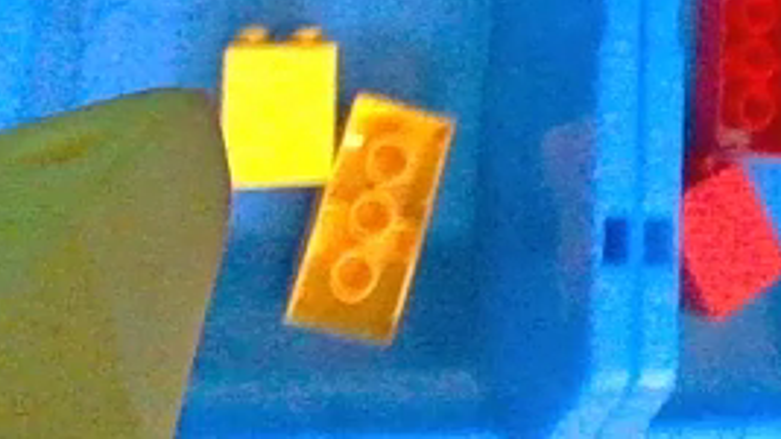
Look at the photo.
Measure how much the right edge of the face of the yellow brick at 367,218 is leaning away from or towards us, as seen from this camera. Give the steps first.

Normal (right, down, forward): (0.14, -0.02, -0.99)
Result: Away by 7°.

